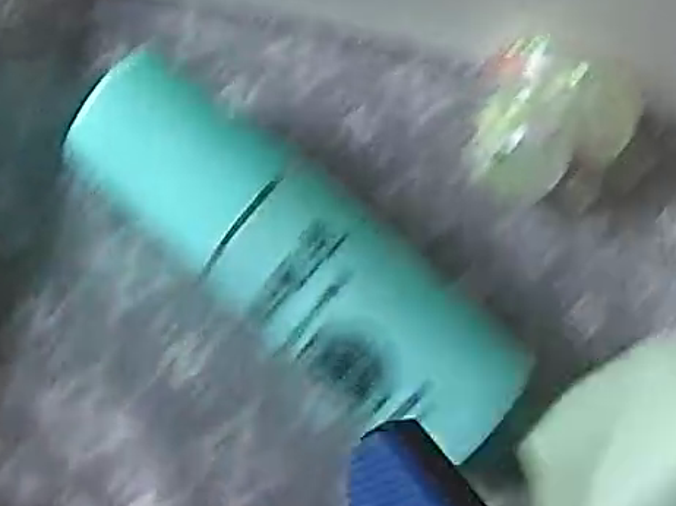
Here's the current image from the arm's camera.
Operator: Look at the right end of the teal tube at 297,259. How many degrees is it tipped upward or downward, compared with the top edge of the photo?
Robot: 39° down
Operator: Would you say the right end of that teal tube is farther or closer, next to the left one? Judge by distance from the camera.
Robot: closer
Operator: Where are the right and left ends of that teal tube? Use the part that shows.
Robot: 499,427 and 89,95
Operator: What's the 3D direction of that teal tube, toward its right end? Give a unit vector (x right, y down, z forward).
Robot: (0.78, 0.61, -0.11)
